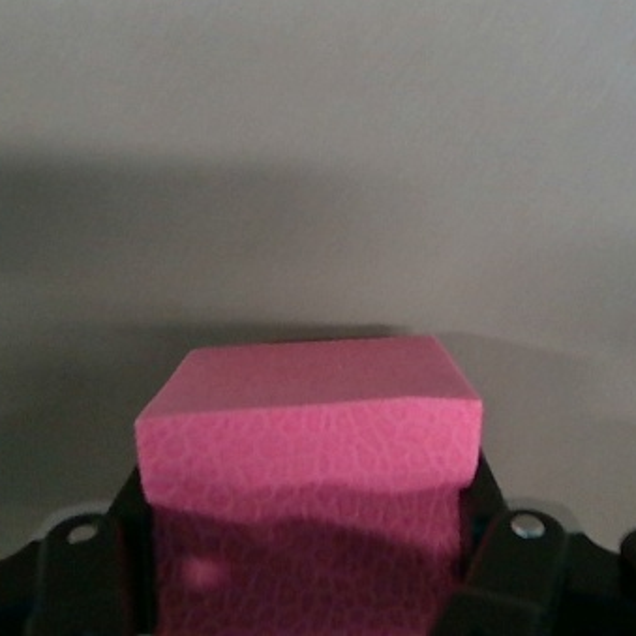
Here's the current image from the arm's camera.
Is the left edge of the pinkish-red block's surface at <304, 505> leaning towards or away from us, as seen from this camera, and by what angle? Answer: 0 degrees
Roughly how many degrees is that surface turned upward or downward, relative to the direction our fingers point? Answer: Up by 4 degrees
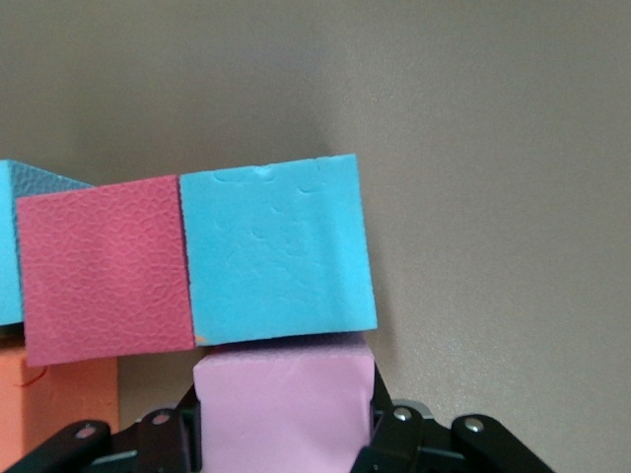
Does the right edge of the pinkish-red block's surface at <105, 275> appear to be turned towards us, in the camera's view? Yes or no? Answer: Yes
